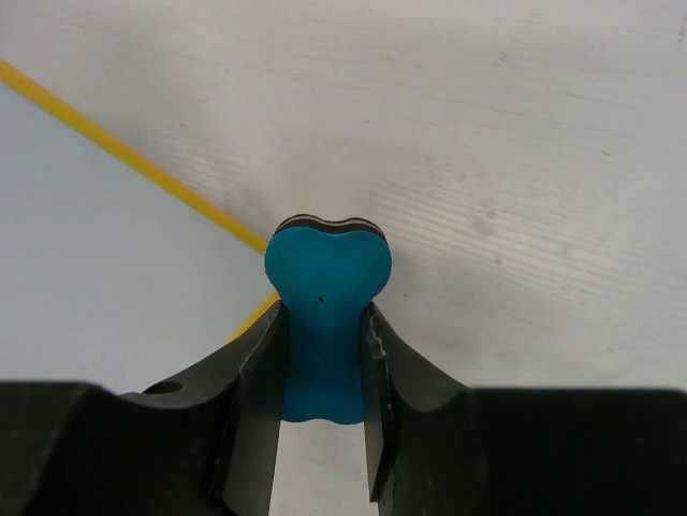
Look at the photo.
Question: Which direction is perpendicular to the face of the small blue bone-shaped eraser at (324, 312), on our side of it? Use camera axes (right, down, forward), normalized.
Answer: [0.03, 0.29, -0.96]

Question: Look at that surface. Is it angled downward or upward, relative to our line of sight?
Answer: Down

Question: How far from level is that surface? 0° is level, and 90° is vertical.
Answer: 23°

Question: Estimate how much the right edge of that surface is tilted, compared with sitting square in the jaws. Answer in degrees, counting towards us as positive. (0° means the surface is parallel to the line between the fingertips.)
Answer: -2

